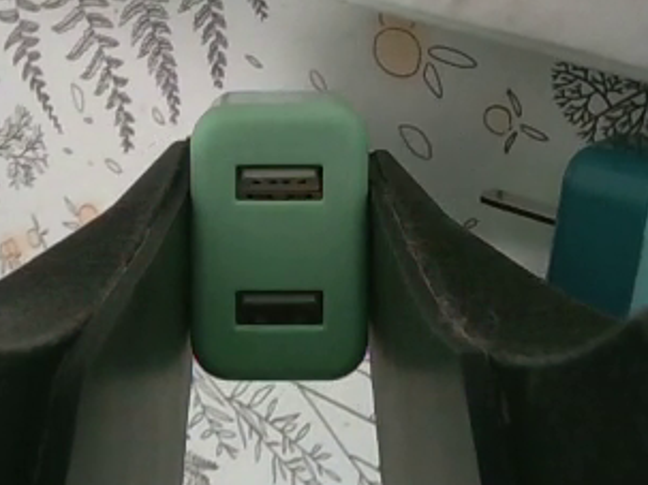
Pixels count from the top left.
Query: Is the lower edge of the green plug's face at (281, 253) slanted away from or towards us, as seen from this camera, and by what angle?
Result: away by 15 degrees
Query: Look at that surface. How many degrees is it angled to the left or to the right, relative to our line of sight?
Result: right by 2 degrees
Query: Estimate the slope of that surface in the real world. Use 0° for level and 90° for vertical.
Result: 41 degrees
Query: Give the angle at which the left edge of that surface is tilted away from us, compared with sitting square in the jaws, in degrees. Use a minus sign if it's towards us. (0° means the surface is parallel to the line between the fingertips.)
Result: -3
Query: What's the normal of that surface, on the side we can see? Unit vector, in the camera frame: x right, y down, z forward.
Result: (0.08, 0.24, -0.97)
